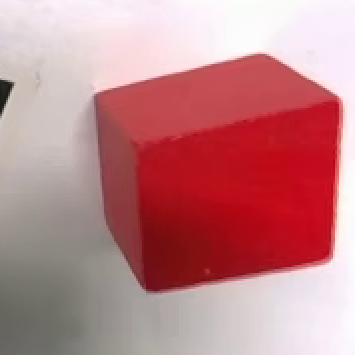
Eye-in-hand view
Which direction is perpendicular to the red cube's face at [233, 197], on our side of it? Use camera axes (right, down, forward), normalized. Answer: [0.28, 0.39, -0.88]
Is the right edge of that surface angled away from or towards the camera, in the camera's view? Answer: away
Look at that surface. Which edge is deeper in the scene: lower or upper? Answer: lower
